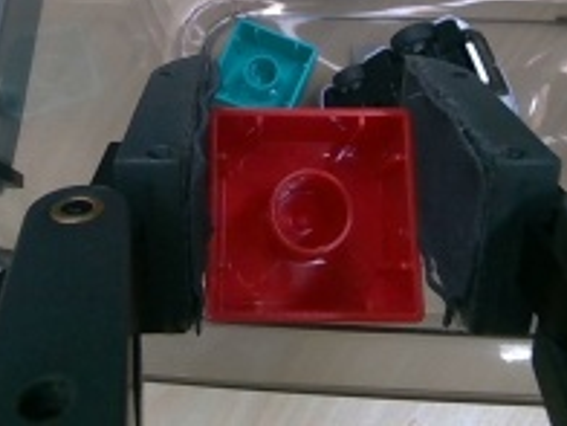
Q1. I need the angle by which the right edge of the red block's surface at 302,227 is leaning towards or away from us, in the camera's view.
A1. 6 deg away

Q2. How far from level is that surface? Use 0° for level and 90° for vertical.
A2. 4 deg

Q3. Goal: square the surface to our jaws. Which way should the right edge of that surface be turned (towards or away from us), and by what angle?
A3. Turn it 1 deg towards us

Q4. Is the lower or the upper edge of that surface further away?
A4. Upper

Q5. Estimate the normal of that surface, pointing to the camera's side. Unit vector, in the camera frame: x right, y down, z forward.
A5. (0.07, -0.17, -0.98)

